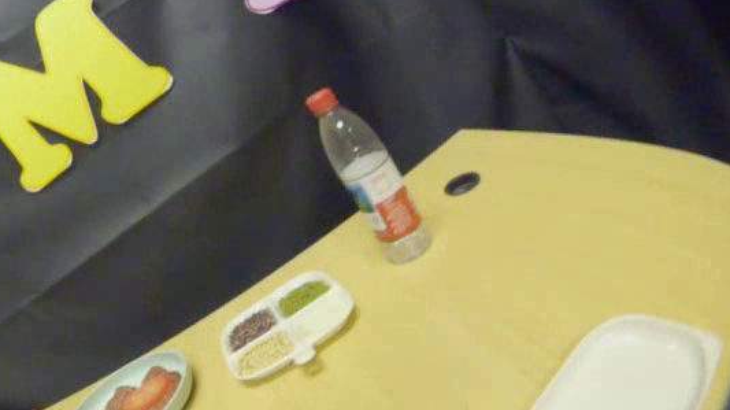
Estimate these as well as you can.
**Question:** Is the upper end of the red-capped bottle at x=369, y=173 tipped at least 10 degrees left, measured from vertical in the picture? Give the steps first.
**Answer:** Ends: upper x=314, y=92; lower x=414, y=259
Result: Yes.

